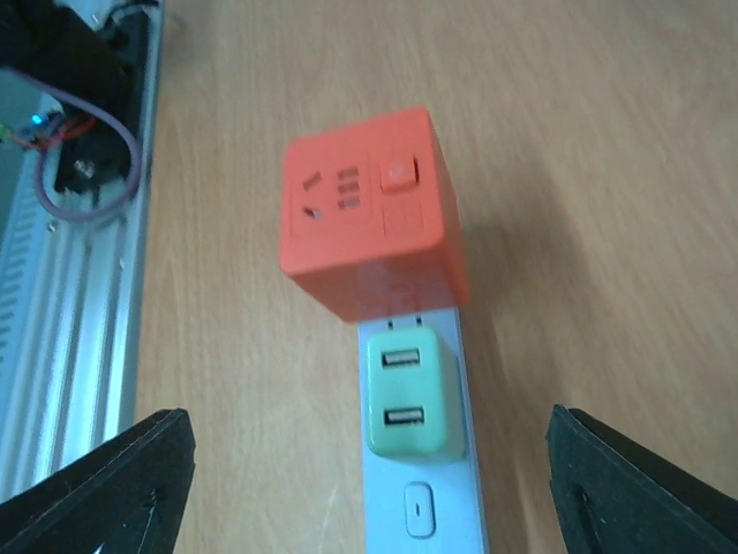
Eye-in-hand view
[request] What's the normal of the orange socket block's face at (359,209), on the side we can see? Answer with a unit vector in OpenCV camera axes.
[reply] (-0.32, -0.38, -0.87)
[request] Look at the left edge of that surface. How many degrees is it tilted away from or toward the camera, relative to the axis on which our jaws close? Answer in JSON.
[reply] {"direction": "away", "degrees": 19}
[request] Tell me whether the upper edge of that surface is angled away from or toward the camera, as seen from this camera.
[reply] away
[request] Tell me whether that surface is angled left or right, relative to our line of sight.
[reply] left
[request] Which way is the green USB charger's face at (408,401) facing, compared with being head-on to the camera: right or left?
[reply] left
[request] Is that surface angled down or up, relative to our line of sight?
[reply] up
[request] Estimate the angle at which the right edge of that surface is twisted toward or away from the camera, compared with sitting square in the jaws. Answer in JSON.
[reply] {"direction": "toward", "degrees": 18}
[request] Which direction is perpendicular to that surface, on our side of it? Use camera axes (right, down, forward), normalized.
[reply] (-0.31, -0.39, -0.87)
